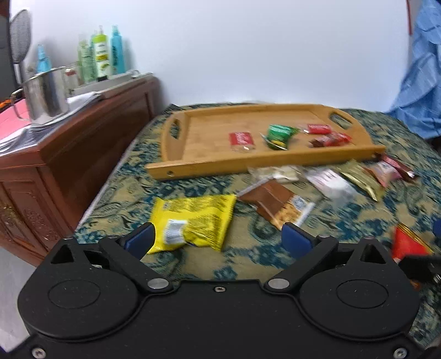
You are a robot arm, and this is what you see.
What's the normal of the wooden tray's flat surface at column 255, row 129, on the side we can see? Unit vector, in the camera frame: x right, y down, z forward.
[-0.10, -0.85, -0.52]
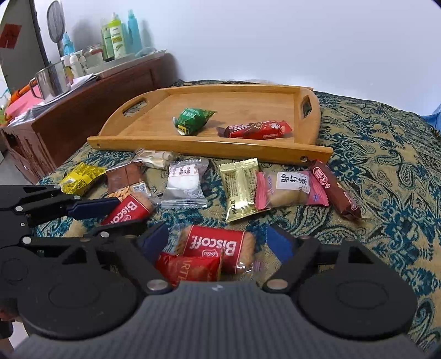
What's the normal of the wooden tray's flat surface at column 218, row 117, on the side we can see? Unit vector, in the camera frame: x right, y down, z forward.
[-0.12, -0.77, -0.63]
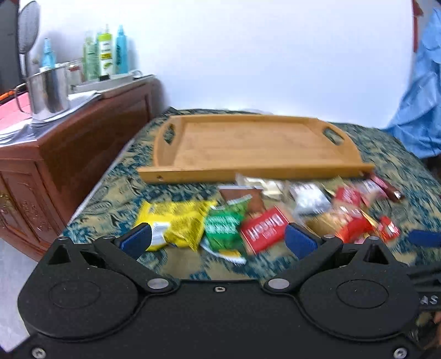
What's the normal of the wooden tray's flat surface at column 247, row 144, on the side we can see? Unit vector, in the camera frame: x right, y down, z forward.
[0.00, -0.83, -0.56]
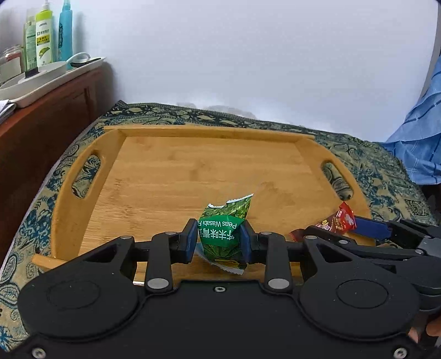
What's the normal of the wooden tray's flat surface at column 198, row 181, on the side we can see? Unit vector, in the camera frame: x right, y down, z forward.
[0.11, -0.74, -0.66]
